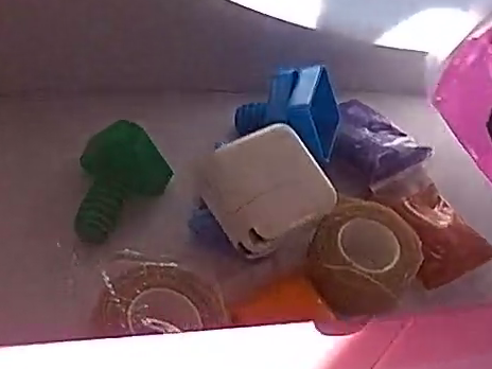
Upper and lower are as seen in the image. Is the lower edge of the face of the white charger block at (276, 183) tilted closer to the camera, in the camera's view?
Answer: Yes.
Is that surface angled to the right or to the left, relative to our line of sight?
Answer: To the right.
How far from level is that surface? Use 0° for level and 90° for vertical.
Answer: 15 degrees.
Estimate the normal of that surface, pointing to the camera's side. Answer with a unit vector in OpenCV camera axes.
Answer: [0.33, -0.43, -0.84]
